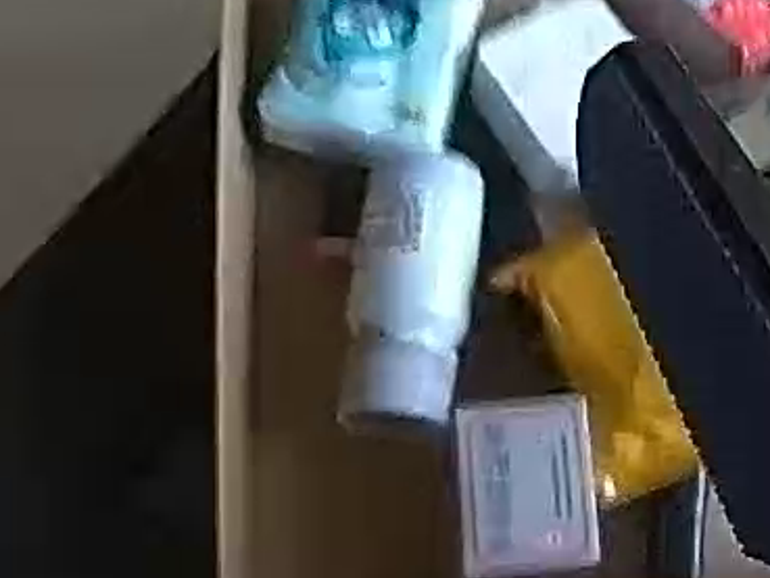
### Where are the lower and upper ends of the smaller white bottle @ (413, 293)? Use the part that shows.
(394, 434) and (429, 151)

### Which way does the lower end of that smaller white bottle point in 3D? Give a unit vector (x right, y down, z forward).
[-0.11, 0.94, -0.33]

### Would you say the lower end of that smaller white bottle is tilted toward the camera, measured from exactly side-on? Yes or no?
yes

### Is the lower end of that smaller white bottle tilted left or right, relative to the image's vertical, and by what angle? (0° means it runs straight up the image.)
left by 7°

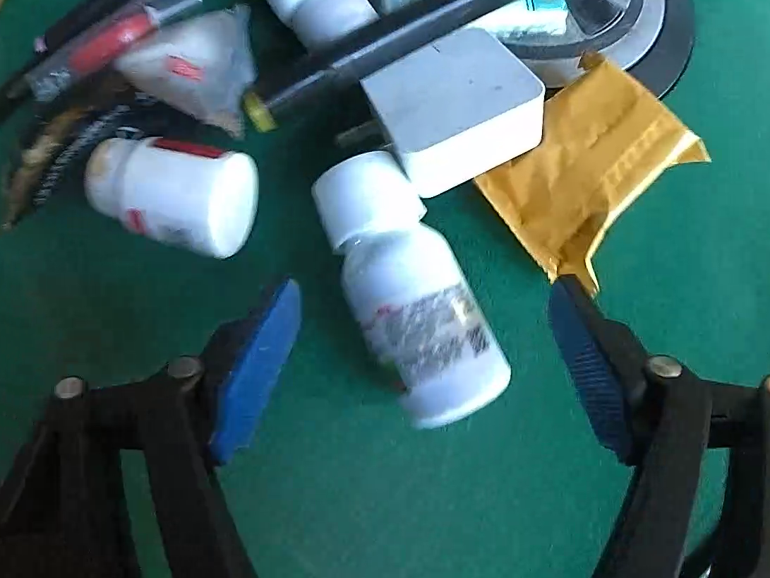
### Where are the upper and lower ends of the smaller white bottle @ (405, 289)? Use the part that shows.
(347, 159) and (468, 415)

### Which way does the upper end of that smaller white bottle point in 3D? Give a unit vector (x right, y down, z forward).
[-0.40, -0.90, 0.18]

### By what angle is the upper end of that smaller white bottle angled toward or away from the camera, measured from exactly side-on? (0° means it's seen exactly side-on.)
away from the camera by 10°

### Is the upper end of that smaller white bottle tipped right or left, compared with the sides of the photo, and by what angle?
left by 25°

